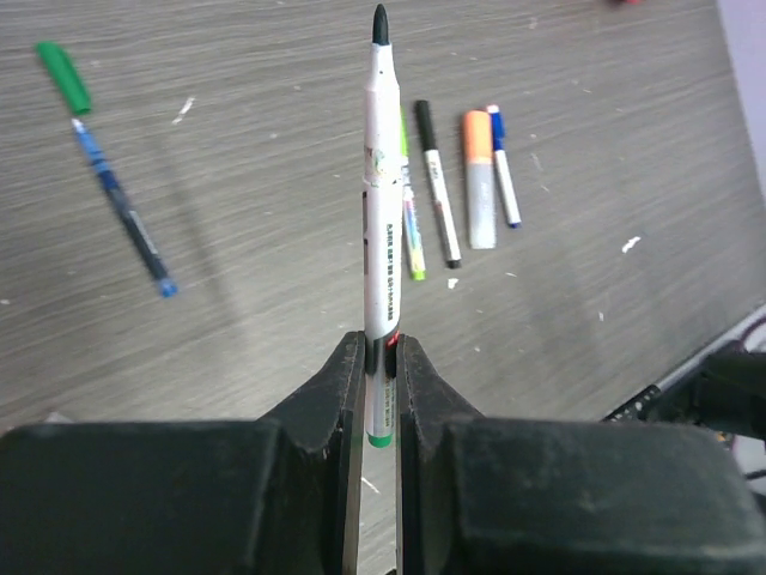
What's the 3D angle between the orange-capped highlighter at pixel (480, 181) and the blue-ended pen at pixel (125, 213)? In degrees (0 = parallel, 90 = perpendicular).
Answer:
22°
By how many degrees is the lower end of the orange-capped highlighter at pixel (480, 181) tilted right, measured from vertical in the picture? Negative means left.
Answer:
4
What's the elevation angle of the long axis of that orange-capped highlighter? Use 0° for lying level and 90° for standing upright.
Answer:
3°
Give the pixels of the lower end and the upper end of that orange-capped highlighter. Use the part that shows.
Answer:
(484, 249) and (475, 110)
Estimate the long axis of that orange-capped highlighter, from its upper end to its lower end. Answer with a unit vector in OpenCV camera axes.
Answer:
[0.07, 1.00, 0.04]
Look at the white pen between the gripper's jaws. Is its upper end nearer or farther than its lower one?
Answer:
nearer
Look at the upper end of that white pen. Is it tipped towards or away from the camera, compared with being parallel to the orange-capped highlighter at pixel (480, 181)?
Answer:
towards the camera
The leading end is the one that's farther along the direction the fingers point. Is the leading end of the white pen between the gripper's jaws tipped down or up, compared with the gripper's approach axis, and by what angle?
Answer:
up by 72°
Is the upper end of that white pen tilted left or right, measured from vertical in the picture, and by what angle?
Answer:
right by 1°
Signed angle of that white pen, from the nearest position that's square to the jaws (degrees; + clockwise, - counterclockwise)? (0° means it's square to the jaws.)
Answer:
0
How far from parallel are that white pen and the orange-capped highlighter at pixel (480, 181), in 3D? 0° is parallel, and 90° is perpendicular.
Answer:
30°
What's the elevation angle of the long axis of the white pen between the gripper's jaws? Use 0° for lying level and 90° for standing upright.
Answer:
31°
